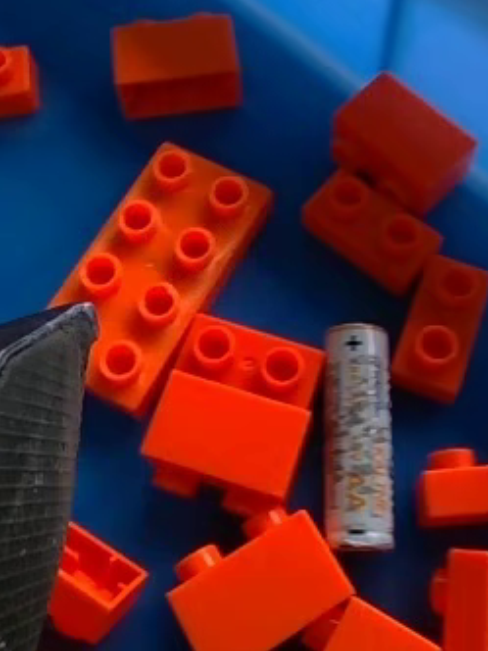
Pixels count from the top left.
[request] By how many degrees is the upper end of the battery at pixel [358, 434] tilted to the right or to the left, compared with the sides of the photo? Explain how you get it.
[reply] Ends: upper [356, 324]; lower [359, 549]
Result: 1 deg left
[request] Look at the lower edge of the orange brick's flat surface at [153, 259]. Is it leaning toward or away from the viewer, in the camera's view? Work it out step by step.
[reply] Normal (right, down, forward): (-0.04, -0.40, -0.92)
Result: toward
